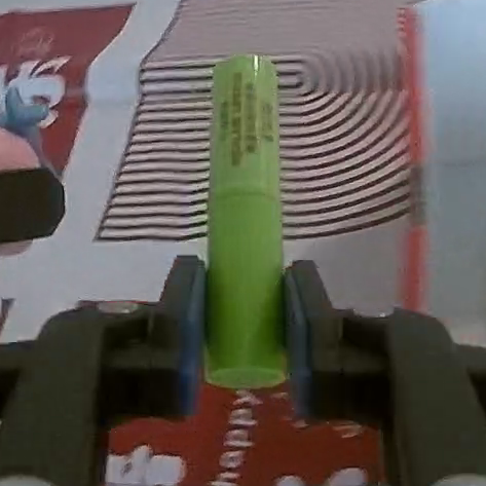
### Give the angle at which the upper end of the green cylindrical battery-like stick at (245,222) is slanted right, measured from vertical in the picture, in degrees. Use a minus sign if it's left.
2

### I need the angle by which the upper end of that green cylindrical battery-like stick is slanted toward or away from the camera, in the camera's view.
away by 32°

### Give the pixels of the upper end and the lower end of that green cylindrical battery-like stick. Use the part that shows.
(251,54) and (239,390)

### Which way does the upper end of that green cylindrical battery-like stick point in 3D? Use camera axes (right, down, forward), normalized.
(0.03, -0.88, 0.48)

